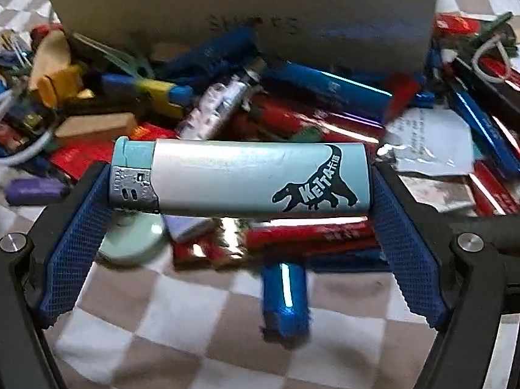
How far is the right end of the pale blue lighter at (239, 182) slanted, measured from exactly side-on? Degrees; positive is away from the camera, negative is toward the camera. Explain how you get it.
Ends: right (371, 179); left (108, 175)
Axis, left to right (right, down, forward): (1.00, 0.01, 0.00)
Result: -4
